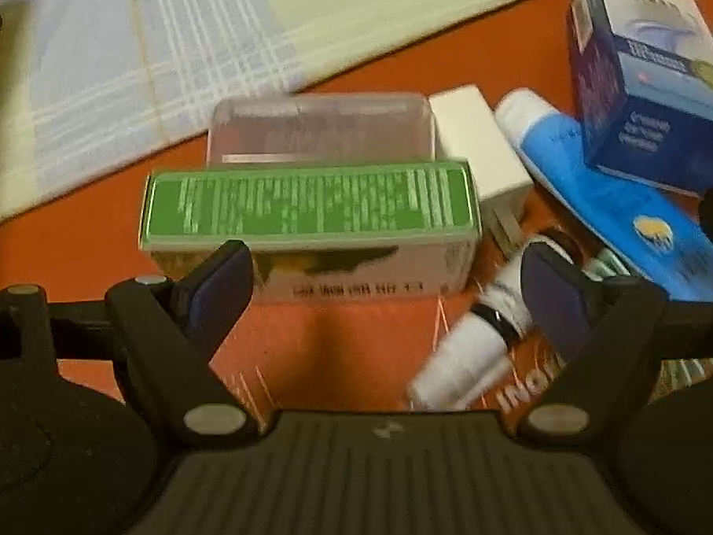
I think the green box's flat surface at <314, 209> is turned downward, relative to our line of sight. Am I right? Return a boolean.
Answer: False
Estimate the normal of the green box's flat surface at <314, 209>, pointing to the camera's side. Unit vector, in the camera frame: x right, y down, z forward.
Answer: [-0.03, -0.33, -0.94]
